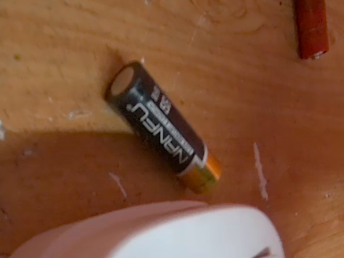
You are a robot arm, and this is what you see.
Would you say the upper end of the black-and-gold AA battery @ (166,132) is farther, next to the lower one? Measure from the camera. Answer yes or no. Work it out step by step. Ends: upper (117,74); lower (213,186)
Axis, lower to upper (right, down, forward): (-0.59, -0.62, -0.52)
Result: No.
